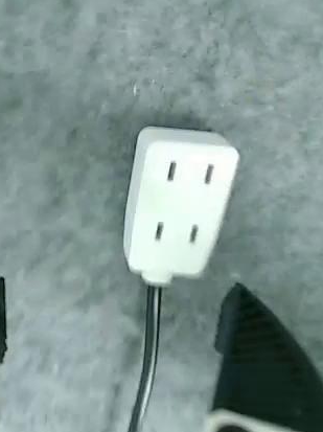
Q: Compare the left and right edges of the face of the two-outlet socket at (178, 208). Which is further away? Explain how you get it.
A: Normal (right, down, forward): (0.14, 0.42, -0.90)
Result: the right edge
